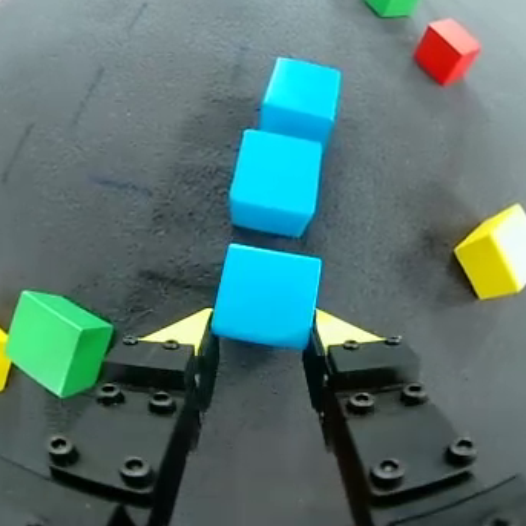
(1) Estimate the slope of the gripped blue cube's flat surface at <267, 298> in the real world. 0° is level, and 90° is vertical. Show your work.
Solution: Normal (right, down, forward): (0.01, -0.13, -0.99)
Up: (0.05, -0.18, -0.98)
Result: 4 degrees
